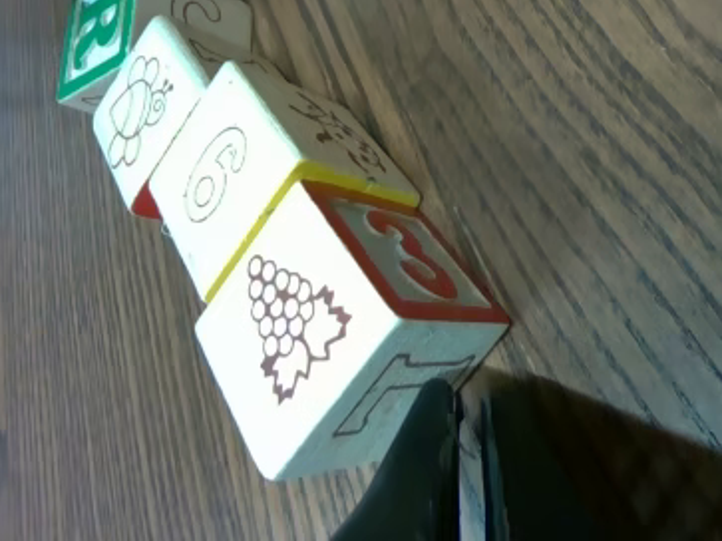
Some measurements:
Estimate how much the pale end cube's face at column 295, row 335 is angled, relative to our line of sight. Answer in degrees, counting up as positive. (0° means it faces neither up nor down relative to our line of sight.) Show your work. Normal (right, down, forward): [-0.67, -0.12, -0.73]
Result: 4
